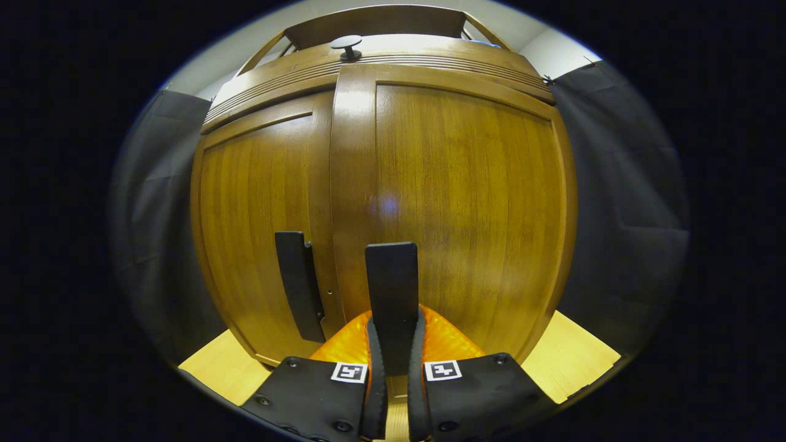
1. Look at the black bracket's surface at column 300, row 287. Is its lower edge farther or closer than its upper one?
Farther.
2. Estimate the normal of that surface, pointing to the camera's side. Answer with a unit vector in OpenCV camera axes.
(0.03, 0.07, -1.00)
